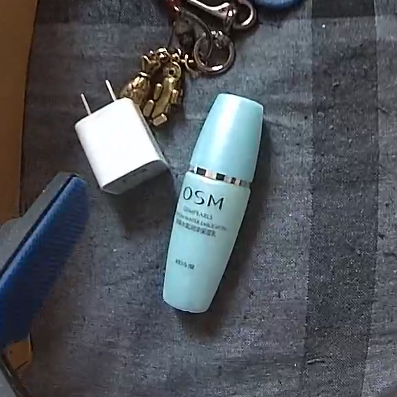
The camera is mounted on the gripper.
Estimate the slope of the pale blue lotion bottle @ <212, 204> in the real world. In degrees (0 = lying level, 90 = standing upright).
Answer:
2°
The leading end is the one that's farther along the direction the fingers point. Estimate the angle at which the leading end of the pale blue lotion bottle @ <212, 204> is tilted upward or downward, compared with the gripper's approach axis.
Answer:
upward by 58°
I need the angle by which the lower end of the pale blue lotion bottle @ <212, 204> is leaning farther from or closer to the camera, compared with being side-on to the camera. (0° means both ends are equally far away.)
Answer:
farther from the camera by 5°
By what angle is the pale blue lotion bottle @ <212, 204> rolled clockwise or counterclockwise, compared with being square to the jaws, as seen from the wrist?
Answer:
clockwise by 17°
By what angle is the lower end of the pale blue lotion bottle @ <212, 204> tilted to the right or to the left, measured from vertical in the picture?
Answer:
to the left by 15°
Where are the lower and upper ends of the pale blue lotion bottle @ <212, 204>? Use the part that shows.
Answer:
<183, 310> and <240, 97>
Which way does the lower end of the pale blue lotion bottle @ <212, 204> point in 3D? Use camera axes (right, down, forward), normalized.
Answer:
x=-0.26, y=0.96, z=0.08
